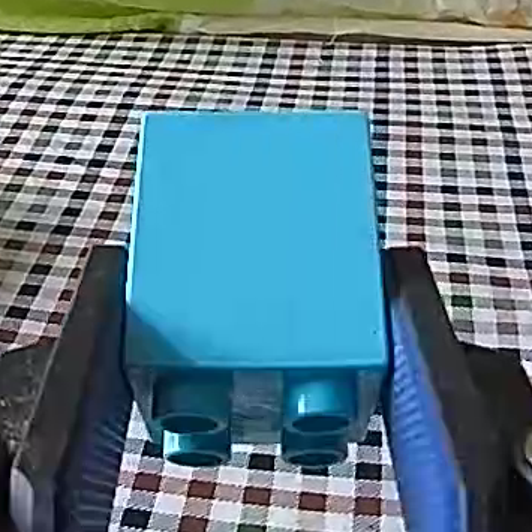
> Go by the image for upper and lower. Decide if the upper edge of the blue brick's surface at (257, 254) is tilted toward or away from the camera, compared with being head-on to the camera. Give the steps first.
Normal (right, down, forward): [-0.04, -0.47, -0.88]
Result: away from the camera
